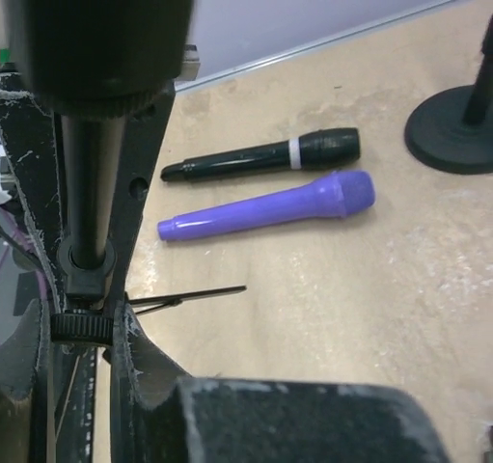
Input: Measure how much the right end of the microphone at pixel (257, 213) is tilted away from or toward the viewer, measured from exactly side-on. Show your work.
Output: Ends: right (373, 188); left (158, 233)
Axis, left to right (right, down, forward): x=0.97, y=-0.19, z=-0.15
Result: Toward by 7°
